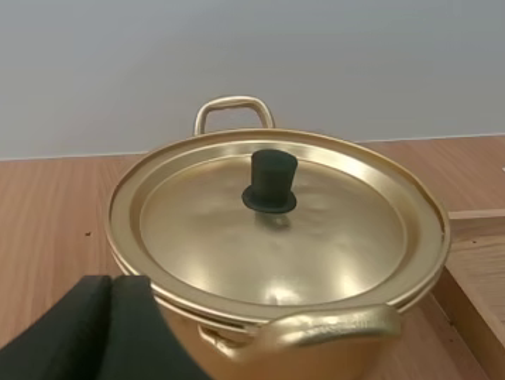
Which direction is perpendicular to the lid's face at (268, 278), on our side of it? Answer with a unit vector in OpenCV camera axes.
[0.03, -0.85, -0.53]

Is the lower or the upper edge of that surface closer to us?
The lower edge

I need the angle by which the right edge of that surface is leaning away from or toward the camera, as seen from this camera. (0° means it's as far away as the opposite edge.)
5 degrees away from the camera

